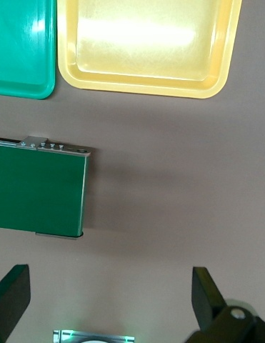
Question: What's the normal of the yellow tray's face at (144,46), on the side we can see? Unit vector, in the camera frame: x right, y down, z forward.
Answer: [0.00, 0.35, -0.94]

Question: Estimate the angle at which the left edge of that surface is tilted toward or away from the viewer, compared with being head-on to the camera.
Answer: 2° toward

